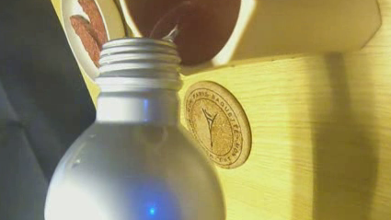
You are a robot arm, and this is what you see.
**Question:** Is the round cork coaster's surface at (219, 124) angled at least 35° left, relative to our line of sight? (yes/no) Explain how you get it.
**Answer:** Normal (right, down, forward): [-0.77, 0.28, -0.58]
Result: yes

